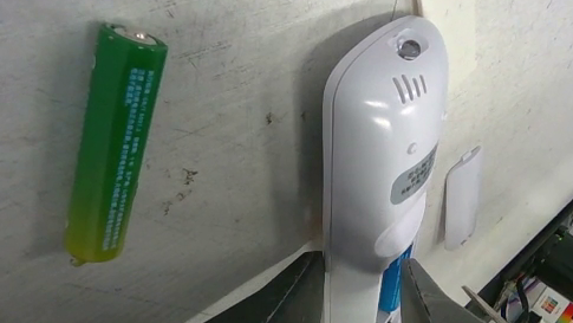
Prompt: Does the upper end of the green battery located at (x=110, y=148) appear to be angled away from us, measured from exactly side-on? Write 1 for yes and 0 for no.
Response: 0

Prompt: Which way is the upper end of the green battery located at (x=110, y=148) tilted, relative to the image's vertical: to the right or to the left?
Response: To the right

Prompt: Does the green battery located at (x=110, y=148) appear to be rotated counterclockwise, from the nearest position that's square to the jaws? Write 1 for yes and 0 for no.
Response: 0

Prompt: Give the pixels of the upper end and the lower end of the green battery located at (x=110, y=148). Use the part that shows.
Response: (x=135, y=30) and (x=87, y=265)

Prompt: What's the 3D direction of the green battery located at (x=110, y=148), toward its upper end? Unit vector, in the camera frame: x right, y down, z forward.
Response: x=0.33, y=-0.88, z=-0.34

